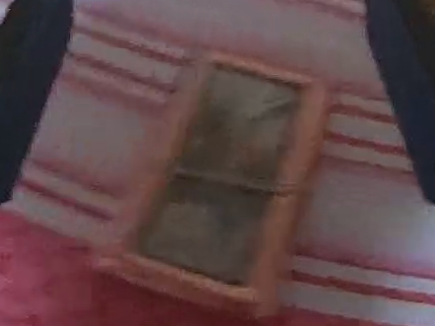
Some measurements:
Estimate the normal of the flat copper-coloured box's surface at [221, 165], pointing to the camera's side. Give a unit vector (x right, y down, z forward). x=0.03, y=-0.18, z=-0.98
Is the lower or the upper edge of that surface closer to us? the lower edge
